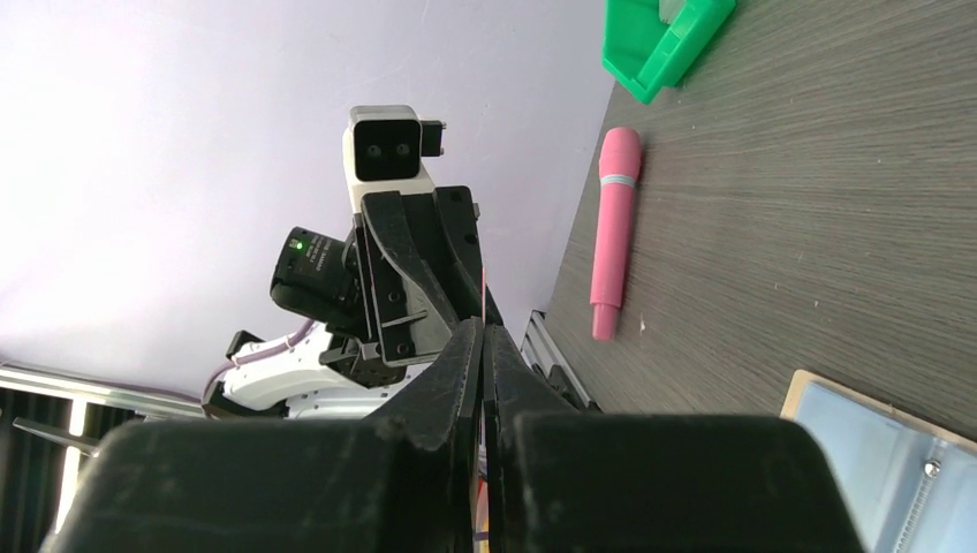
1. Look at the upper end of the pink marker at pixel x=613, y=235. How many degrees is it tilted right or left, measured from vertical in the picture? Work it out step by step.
Ends: upper x=623, y=127; lower x=602, y=340
Result: 6° right
